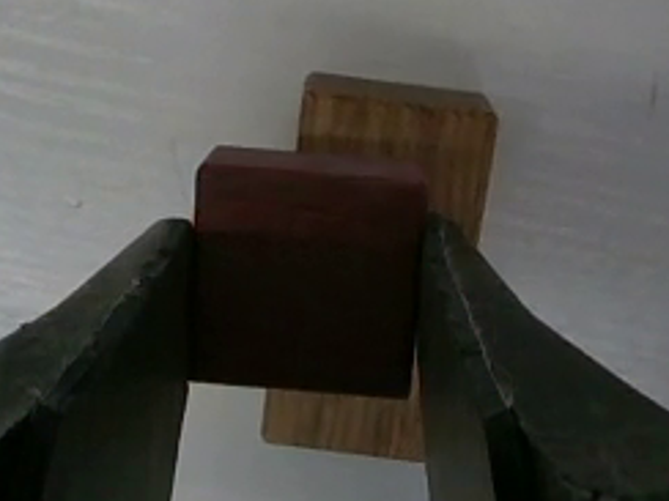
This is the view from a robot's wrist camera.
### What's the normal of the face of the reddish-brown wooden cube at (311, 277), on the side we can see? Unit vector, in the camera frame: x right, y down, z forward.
[-0.02, 0.35, -0.94]

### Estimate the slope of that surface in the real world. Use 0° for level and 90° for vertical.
0 degrees.

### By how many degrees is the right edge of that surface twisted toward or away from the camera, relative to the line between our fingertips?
0 degrees.

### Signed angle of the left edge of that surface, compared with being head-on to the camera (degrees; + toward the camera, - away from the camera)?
-3

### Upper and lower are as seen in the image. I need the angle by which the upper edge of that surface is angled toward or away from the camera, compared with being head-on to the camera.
Toward by 22 degrees.

